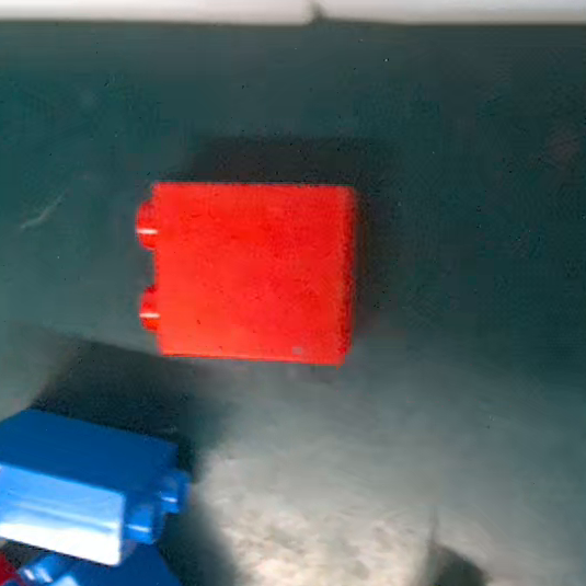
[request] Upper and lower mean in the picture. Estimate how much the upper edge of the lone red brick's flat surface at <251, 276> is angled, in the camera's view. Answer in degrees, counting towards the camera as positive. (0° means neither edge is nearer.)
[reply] 4
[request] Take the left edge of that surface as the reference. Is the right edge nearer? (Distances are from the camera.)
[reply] yes
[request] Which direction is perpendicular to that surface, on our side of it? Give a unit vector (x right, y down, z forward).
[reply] [-0.15, 0.09, -0.98]
